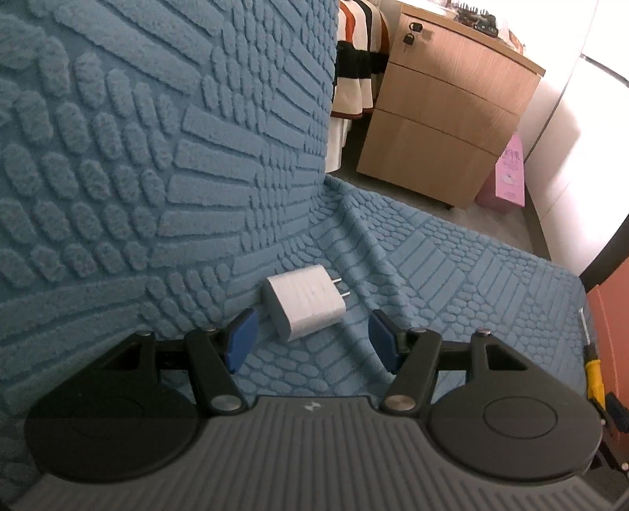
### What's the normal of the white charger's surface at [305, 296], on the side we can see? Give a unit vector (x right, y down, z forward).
x=0.35, y=-0.57, z=-0.74

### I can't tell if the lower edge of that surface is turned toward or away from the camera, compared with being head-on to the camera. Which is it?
Toward the camera.

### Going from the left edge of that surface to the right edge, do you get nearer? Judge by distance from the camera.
No.

